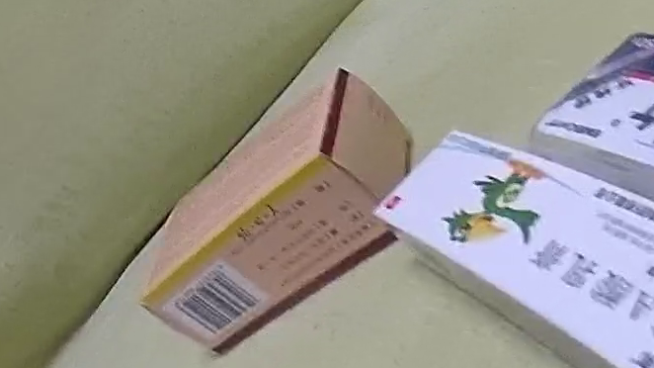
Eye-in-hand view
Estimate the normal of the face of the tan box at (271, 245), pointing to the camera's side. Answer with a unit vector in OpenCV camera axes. [-0.10, 0.52, -0.85]
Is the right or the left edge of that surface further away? Left
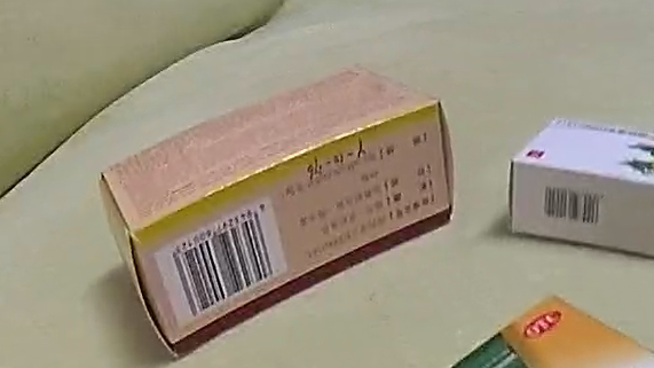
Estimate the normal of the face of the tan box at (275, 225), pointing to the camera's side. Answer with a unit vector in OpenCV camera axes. [0.36, 0.23, -0.90]
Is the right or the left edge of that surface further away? Right
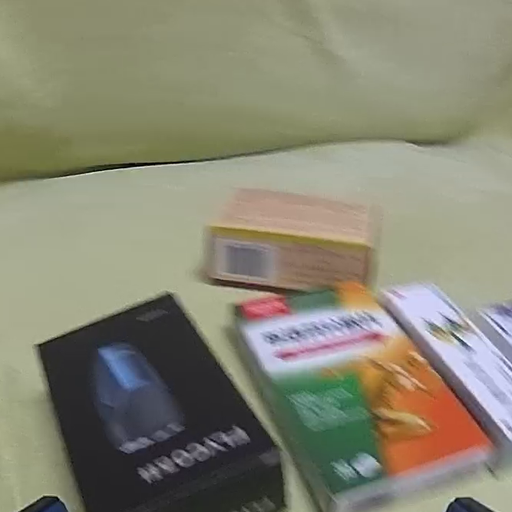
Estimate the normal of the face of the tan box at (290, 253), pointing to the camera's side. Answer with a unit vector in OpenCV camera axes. [-0.23, 0.36, -0.90]
